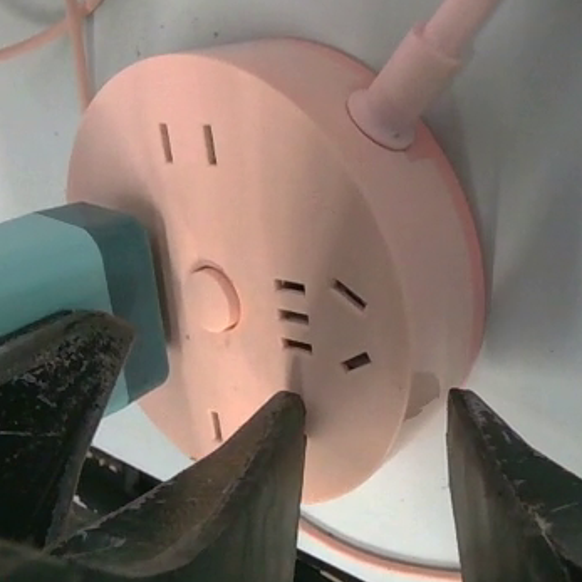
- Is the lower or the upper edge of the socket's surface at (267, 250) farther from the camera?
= the lower edge
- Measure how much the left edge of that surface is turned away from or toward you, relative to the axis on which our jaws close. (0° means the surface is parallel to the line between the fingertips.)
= 34 deg away from me
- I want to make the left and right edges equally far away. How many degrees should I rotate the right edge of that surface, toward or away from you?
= turn it 44 deg away from me
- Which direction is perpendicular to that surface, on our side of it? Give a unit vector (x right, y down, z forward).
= (-0.65, 0.32, -0.69)
